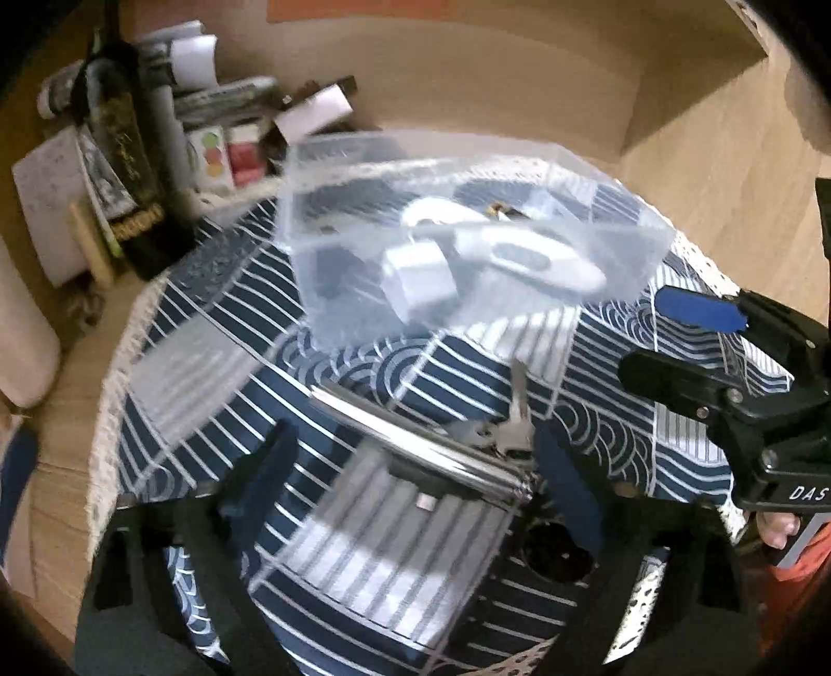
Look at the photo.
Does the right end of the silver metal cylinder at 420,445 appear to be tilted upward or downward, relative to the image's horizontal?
Downward.

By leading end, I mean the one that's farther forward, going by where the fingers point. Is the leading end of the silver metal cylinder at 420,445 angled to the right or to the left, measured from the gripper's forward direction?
To the left.

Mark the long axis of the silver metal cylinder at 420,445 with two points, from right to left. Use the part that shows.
533,494 and 312,387

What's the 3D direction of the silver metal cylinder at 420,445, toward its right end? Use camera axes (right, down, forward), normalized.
(0.89, 0.38, -0.27)

